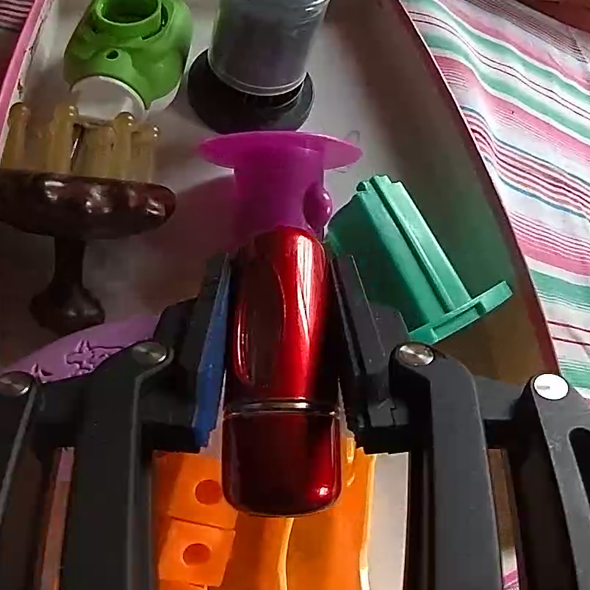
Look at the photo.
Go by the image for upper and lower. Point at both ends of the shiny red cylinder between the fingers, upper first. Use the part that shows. (278,228) and (277,516)
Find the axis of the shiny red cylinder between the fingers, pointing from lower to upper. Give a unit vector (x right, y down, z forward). (-0.02, -0.93, 0.36)
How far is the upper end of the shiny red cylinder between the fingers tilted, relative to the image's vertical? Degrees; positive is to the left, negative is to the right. 0
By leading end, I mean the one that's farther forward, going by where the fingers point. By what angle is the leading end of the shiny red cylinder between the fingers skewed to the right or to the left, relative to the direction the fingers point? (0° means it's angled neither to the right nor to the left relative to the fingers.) 0°.
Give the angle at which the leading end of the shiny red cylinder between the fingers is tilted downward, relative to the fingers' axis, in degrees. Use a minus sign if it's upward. -35
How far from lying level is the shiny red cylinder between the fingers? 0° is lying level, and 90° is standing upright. 4°.
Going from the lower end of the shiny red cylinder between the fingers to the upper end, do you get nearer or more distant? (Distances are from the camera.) More distant.
